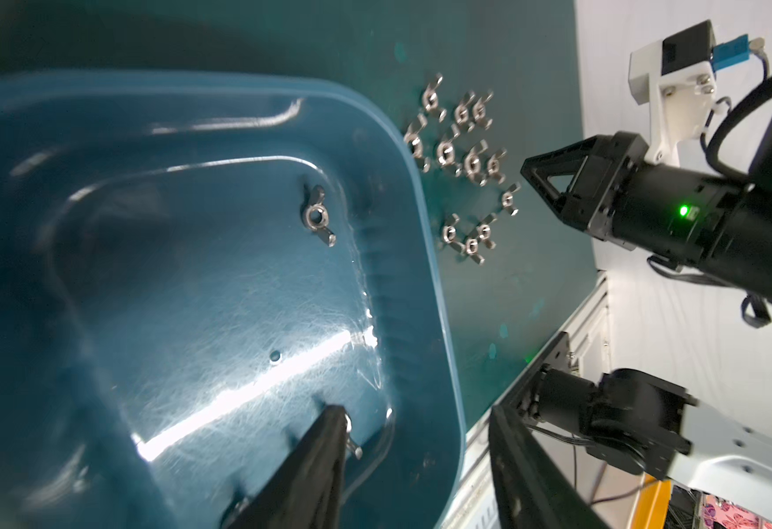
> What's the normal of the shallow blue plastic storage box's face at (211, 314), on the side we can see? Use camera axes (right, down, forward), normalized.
x=0.56, y=0.06, z=-0.82
